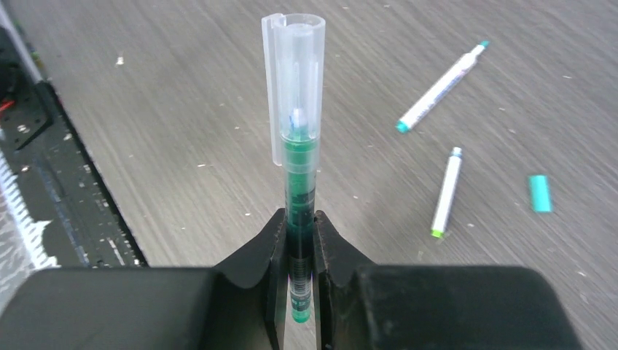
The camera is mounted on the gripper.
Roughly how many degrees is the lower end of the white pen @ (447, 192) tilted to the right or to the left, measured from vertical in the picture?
13 degrees left

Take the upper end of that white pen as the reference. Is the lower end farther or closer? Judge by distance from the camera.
closer

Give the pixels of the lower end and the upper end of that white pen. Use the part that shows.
(436, 237) and (458, 147)

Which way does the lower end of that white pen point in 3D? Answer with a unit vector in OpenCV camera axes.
(-0.27, 0.96, -0.10)

